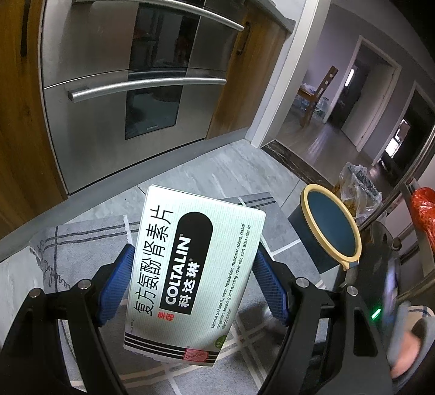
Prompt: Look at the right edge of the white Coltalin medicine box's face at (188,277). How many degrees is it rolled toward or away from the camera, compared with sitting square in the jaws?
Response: Toward by 1°

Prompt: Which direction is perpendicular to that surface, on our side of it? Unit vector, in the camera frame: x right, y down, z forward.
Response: (0.14, -0.08, -0.99)

